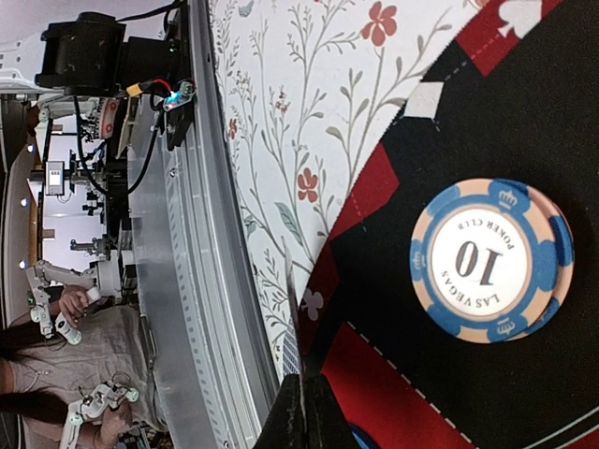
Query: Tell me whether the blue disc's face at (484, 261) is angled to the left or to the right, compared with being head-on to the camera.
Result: left
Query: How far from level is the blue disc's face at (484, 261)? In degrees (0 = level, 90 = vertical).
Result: 3°
